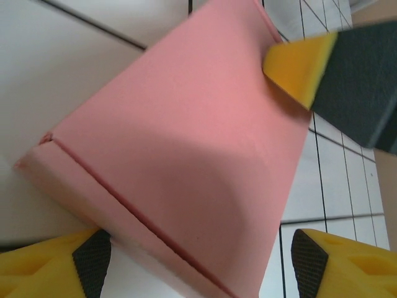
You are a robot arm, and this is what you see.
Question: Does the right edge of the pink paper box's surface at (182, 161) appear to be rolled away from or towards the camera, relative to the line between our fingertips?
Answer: away

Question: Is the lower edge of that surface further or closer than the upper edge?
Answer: closer

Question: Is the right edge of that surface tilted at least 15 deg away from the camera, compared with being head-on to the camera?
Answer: yes

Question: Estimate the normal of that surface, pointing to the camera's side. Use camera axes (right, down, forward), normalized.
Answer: x=0.65, y=-0.19, z=-0.74

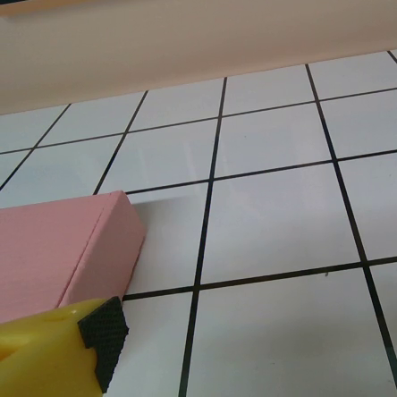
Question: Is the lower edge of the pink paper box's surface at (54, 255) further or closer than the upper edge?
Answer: closer

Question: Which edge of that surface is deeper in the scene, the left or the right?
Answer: left

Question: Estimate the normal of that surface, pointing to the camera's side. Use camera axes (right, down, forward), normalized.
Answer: x=-0.29, y=-0.72, z=-0.63

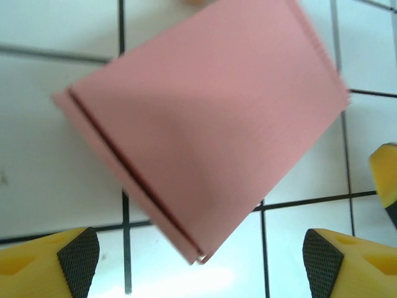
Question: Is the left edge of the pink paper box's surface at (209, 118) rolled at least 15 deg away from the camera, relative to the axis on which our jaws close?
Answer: no

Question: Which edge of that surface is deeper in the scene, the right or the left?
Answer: right

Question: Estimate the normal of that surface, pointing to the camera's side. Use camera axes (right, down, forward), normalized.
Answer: x=0.39, y=-0.07, z=-0.92

